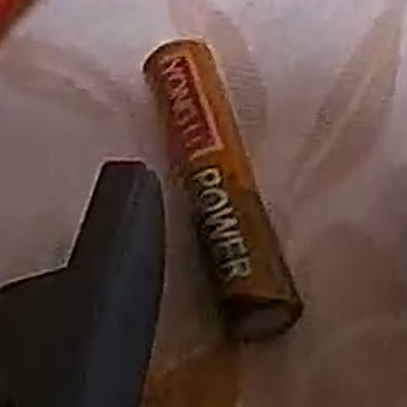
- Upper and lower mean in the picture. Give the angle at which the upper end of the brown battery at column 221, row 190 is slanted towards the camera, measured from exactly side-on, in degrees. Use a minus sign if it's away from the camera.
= -29
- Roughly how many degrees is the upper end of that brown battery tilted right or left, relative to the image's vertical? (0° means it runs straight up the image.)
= left by 19°
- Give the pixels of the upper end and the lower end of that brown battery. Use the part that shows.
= column 172, row 41 and column 272, row 338
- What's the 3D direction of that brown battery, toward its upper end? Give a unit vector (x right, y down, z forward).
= x=-0.27, y=-0.84, z=0.47
